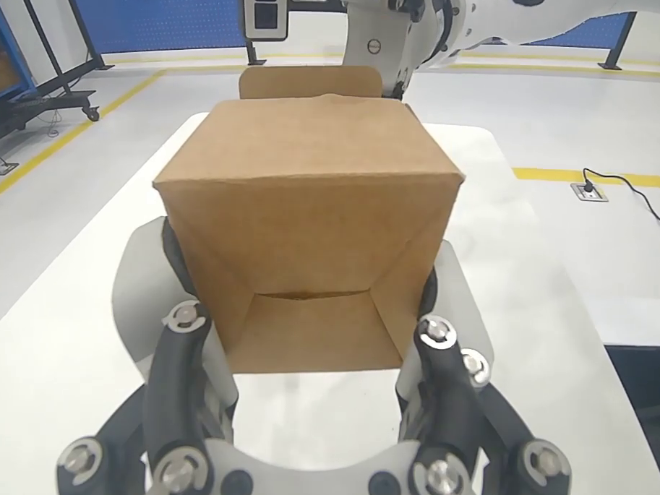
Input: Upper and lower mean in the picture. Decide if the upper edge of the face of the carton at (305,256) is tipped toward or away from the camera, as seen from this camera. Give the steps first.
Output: Normal (right, down, forward): x=0.06, y=0.57, z=-0.82
Result: toward the camera
